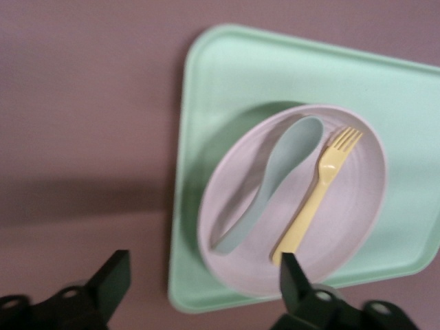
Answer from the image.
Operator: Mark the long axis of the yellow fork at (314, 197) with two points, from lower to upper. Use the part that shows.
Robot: (278, 266) and (349, 126)
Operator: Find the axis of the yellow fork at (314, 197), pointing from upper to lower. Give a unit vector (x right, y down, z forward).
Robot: [-0.38, 0.91, 0.19]
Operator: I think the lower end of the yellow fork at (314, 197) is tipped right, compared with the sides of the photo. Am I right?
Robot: No
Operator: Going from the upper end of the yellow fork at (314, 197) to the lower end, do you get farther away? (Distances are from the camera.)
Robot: Yes
